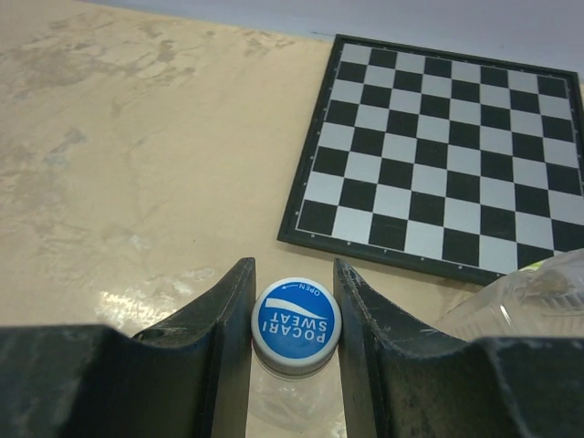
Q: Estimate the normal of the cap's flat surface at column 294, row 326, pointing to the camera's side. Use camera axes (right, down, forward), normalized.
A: [-0.03, -0.52, -0.85]
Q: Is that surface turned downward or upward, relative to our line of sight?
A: Up
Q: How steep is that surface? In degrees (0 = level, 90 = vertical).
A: 4 degrees
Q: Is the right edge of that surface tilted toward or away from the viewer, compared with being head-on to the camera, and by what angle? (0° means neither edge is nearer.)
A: Toward by 1 degree
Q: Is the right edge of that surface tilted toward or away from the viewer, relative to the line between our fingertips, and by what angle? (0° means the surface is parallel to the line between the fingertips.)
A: Toward by 1 degree
